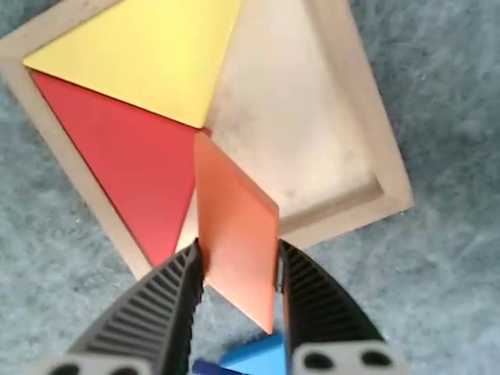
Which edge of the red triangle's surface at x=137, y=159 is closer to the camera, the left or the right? The right edge
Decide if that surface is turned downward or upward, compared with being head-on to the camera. Downward
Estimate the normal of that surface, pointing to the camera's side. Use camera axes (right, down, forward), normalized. (-0.07, 0.45, -0.89)
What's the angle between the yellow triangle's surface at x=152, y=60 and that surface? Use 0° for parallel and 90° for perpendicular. 2°
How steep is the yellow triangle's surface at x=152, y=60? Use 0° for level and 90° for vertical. 1°
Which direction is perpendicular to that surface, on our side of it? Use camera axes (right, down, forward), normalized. (-0.03, 0.44, -0.90)
